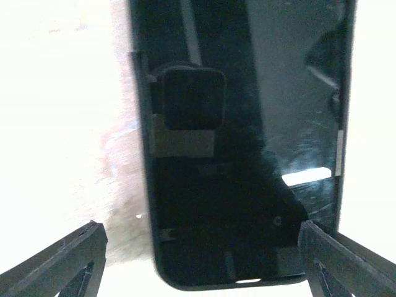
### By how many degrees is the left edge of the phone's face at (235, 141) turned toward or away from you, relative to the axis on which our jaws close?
5° toward me.

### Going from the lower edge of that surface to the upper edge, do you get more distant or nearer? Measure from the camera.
Nearer.

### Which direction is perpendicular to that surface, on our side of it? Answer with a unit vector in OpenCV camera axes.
[0.06, 0.18, -0.98]

